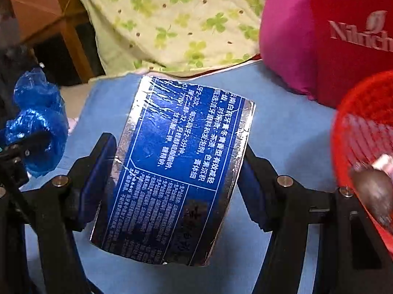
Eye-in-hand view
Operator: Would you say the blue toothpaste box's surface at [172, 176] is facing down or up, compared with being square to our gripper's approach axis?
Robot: up
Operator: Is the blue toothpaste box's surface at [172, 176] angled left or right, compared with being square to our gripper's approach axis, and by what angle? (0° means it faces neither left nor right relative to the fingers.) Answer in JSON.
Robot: {"direction": "right", "degrees": 1}
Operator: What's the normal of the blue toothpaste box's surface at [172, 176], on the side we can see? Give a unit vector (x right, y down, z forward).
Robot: [0.13, -0.09, -0.99]
